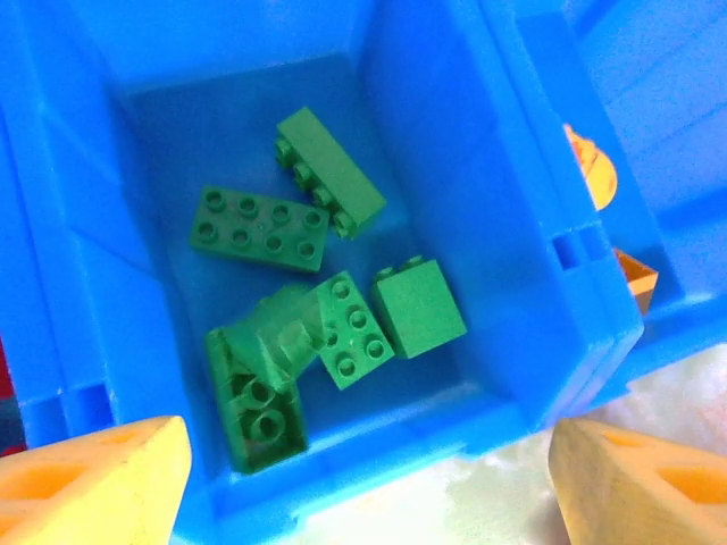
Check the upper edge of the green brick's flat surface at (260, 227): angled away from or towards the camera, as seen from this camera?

away

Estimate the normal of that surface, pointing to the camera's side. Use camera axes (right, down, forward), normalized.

(0.11, -0.10, -0.99)

